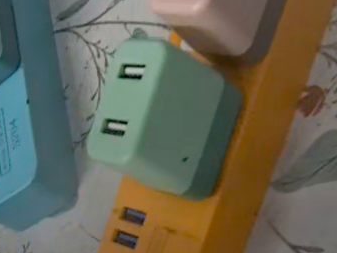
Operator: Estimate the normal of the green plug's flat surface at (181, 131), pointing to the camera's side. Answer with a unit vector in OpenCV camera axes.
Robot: (0.69, 0.11, -0.71)
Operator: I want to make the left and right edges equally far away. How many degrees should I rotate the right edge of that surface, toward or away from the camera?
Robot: turn it 45° toward the camera
